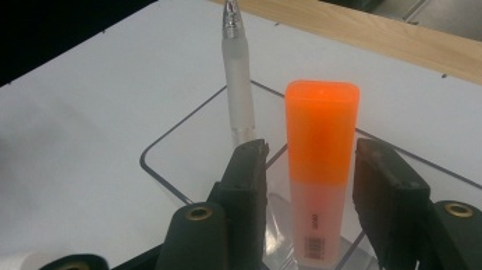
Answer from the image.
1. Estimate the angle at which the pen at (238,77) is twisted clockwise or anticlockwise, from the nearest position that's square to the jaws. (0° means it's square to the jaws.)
2° anticlockwise
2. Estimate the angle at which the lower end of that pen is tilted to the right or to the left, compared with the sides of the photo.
5° right
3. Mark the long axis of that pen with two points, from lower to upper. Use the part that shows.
(244,144) and (231,0)
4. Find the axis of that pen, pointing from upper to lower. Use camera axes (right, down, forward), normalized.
[0.09, 0.95, 0.30]
